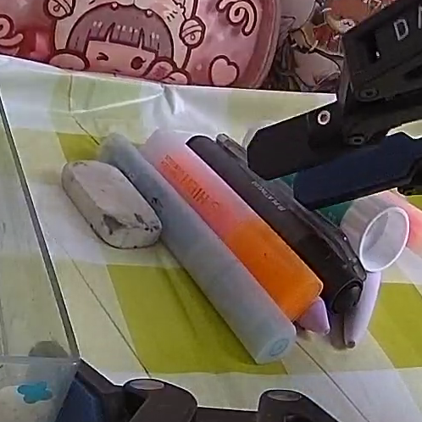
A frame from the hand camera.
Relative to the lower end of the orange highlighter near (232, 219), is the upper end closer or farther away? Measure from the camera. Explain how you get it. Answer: Ends: upper (150, 135); lower (310, 307)
Axis, lower to upper (right, down, forward): (-0.52, -0.54, 0.66)
Result: Farther away
